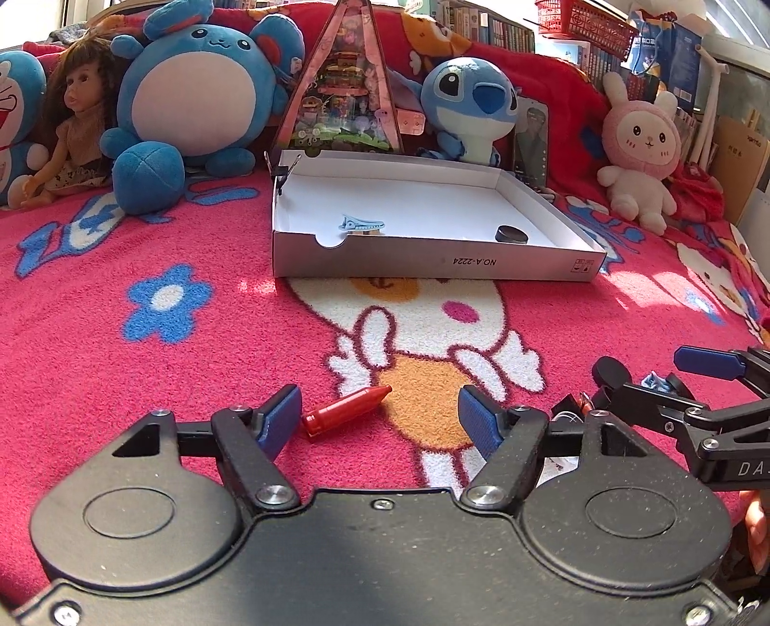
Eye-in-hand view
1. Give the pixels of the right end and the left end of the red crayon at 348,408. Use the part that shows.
392,387 and 305,429
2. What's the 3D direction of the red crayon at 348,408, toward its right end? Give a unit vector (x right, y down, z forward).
x=0.80, y=-0.31, z=0.51
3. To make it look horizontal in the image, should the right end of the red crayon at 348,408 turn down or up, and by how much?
Turn it 26 degrees down
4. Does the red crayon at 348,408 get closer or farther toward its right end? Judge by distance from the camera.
Farther
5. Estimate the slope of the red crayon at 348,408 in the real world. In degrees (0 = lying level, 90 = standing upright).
2 degrees
